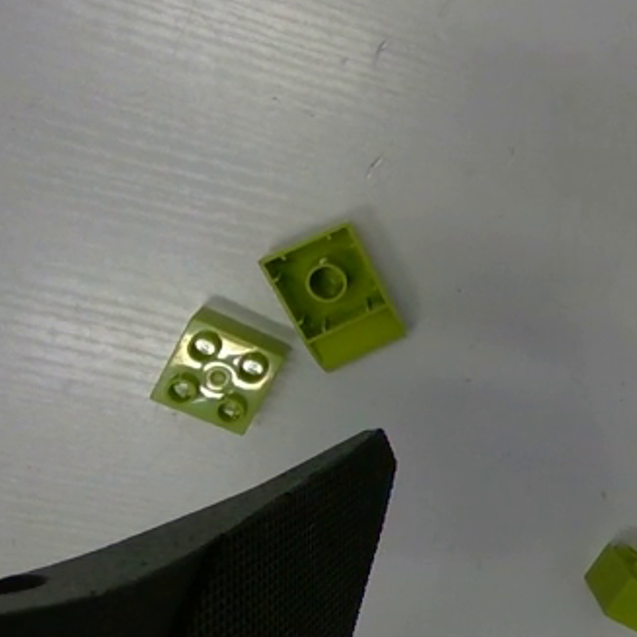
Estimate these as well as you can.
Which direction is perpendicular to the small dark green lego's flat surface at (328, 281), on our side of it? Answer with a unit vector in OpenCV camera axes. (-0.01, 0.14, -0.99)
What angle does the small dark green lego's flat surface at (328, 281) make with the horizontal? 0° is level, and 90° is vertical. 4°
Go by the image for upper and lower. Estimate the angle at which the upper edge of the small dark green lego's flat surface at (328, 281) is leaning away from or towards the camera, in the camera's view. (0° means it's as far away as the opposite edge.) 5° towards
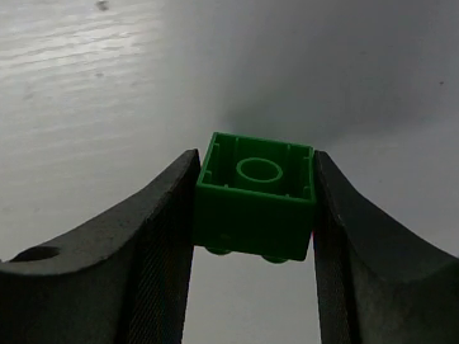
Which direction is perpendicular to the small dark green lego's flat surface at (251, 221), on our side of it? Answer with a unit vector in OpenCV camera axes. (-0.16, 0.50, -0.85)
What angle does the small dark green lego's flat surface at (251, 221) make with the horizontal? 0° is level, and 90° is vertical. 10°
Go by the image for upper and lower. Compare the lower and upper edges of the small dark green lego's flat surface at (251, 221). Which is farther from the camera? lower
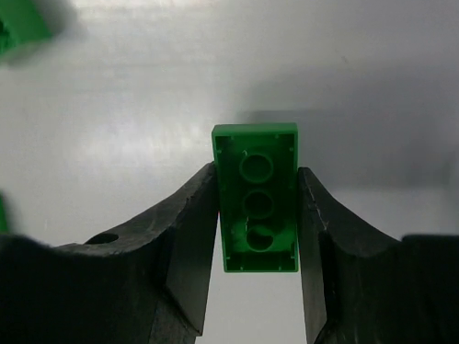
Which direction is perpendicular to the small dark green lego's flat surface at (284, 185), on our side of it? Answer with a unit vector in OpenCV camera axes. (-0.14, 0.38, -0.91)
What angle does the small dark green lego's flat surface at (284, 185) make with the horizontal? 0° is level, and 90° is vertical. 4°
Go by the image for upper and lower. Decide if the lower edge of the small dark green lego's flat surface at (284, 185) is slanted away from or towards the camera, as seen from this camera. away
